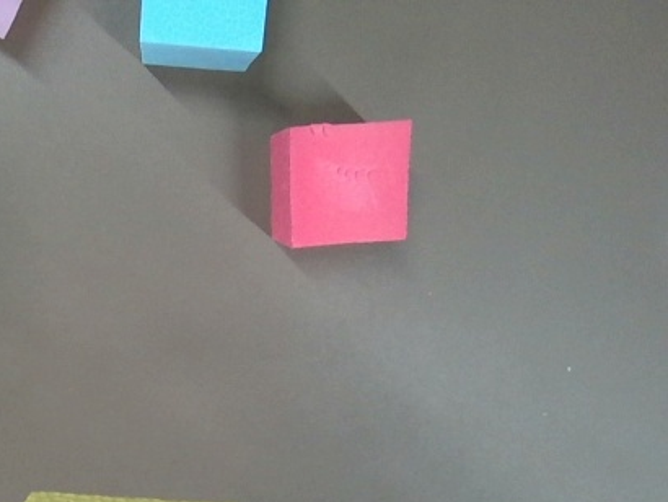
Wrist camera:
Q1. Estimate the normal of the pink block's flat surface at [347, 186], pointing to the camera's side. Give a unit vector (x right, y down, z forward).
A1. x=0.25, y=0.10, z=-0.96

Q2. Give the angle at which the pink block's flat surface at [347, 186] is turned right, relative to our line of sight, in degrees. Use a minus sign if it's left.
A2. 15

